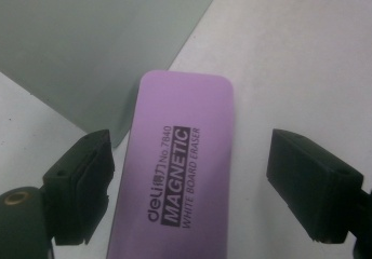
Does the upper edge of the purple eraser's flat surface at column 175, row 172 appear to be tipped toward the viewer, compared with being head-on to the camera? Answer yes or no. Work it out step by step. Normal (right, down, forward): x=0.06, y=-0.32, z=-0.94
Result: No
